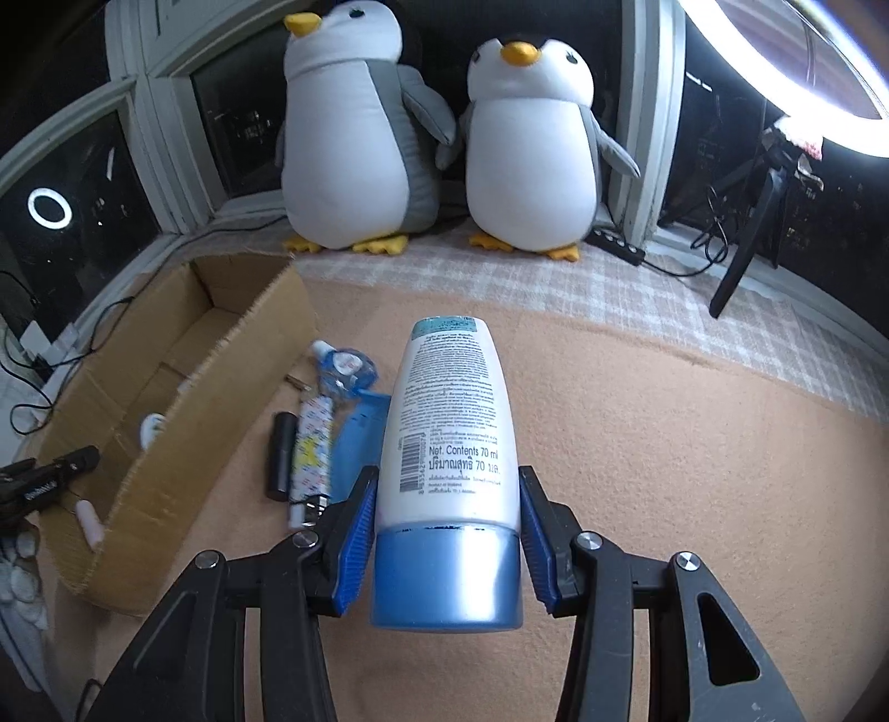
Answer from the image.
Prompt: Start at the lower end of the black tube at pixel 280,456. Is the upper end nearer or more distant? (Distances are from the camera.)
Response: more distant

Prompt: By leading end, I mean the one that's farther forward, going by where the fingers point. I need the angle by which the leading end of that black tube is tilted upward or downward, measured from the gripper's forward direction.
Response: 38 degrees up

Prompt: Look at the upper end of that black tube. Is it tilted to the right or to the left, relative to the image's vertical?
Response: right

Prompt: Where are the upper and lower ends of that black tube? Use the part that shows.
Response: 287,411 and 274,500

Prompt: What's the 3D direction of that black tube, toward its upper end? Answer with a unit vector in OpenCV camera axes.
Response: x=-0.09, y=-0.75, z=0.65

